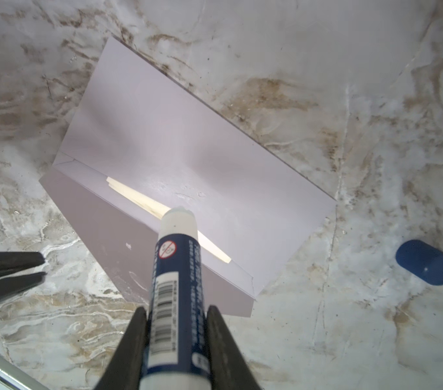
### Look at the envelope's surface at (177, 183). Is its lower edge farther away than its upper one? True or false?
True.

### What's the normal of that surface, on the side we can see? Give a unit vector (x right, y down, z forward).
x=0.12, y=0.27, z=-0.96

